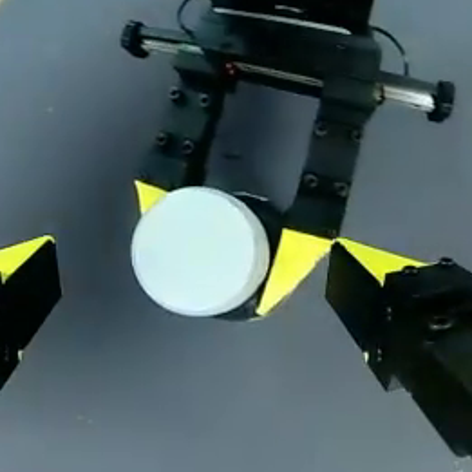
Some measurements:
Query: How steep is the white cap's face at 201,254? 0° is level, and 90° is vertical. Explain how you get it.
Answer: Normal (right, down, forward): x=-0.09, y=-0.12, z=-0.99
Up: x=-0.10, y=-0.15, z=-0.98
Result: 2°.
